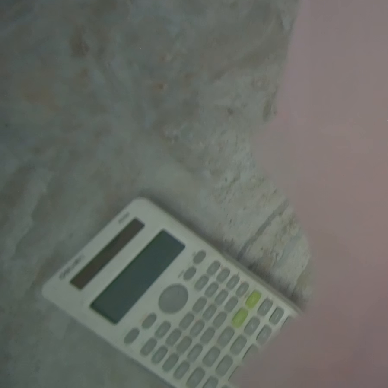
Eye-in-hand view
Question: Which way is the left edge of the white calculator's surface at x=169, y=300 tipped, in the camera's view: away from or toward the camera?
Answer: Away

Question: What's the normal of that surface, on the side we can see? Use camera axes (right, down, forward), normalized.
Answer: x=-0.31, y=-0.16, z=-0.94

